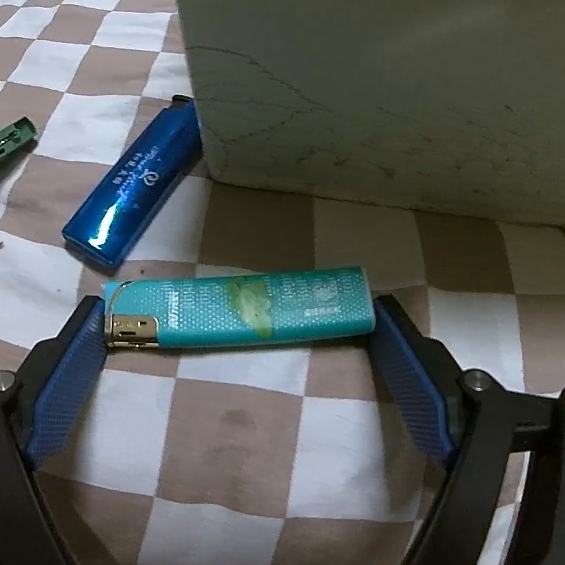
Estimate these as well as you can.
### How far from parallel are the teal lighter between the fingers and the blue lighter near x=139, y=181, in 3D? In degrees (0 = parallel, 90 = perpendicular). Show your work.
Ends: left x=104, y=315; right x=373, y=299
Axis, right to left (right, down, forward): [-0.99, 0.07, -0.08]
Other ends: upper x=198, y=105; lower x=82, y=260
Other axis, lower to upper: [0.38, -0.84, 0.38]
Result: 62°.

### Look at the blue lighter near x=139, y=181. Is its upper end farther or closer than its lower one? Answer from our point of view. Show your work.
Ends: upper x=198, y=105; lower x=82, y=260
Axis, lower to upper (right, down, forward): [0.38, -0.84, 0.38]
Result: Farther.

